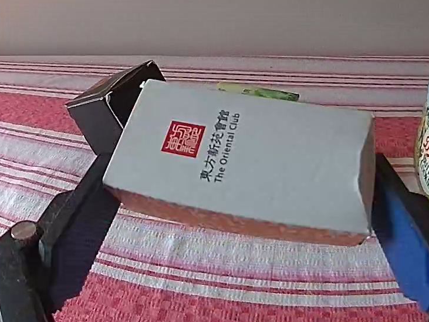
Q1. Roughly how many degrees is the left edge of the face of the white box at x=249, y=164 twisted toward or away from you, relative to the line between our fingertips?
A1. 6 degrees away from me.

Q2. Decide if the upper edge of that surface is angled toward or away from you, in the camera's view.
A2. Away from me.

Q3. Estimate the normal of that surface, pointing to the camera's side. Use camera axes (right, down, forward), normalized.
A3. x=-0.14, y=-0.40, z=-0.91

